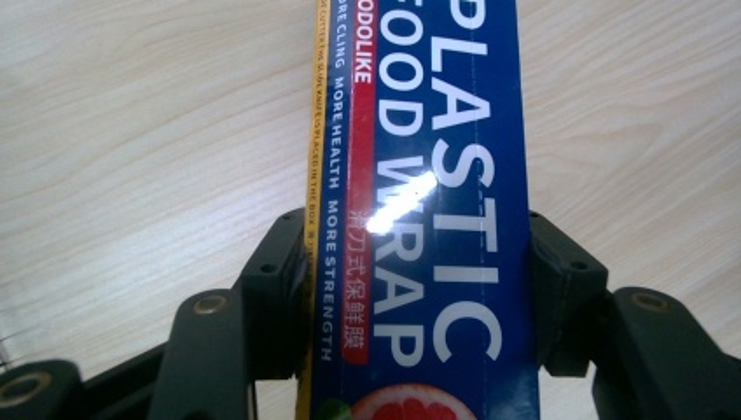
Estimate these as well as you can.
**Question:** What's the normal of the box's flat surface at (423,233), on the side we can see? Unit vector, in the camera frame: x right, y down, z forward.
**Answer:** (0.11, -0.22, -0.97)

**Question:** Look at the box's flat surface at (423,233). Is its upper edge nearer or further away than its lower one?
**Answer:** Further away

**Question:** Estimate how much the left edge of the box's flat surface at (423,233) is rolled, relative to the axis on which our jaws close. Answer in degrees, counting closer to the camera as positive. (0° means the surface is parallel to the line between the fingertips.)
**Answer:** 6

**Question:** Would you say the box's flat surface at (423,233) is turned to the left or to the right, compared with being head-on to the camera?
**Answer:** Right

